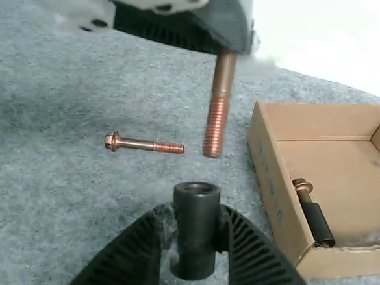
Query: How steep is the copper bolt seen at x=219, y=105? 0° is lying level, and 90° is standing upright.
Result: 45°
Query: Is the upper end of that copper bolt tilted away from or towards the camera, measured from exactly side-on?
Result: Away
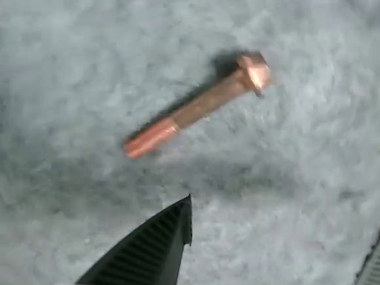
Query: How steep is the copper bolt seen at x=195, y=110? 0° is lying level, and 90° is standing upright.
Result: 7°
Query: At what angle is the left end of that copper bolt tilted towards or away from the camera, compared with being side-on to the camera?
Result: Away by 20°
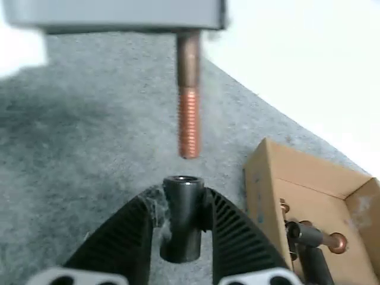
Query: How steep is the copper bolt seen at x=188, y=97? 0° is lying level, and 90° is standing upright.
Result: 57°
